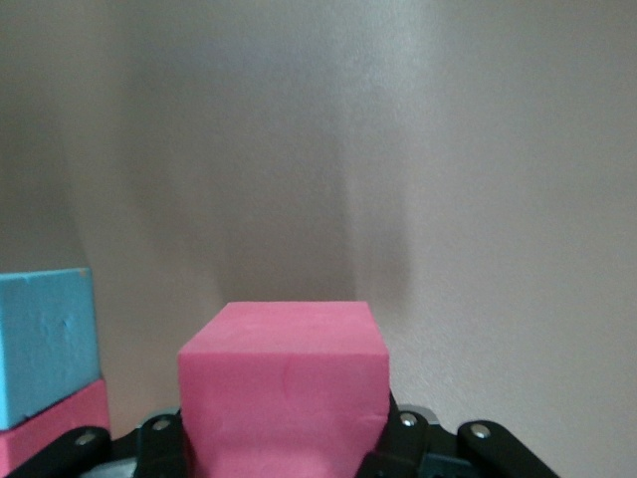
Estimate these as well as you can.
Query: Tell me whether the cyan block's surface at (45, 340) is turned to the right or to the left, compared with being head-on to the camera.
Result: to the right
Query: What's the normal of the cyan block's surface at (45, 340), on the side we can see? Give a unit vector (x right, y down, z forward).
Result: (0.99, -0.11, -0.08)
